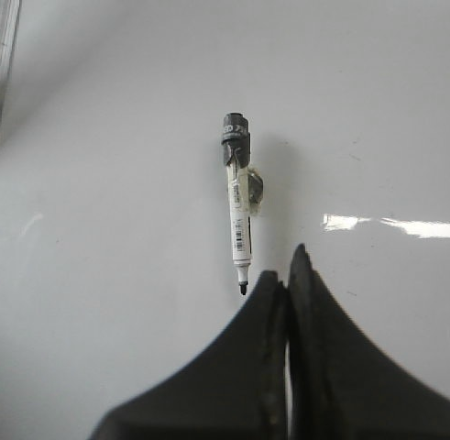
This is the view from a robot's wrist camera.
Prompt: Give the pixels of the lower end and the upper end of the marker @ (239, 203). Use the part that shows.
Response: (243, 294) and (235, 113)

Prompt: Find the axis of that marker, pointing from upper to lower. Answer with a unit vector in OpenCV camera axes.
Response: (0.04, 1.00, 0.00)

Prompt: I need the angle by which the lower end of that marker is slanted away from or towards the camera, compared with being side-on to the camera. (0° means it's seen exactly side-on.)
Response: 2° towards.

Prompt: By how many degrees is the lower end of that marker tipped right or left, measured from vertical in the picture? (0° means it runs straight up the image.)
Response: 2° right.

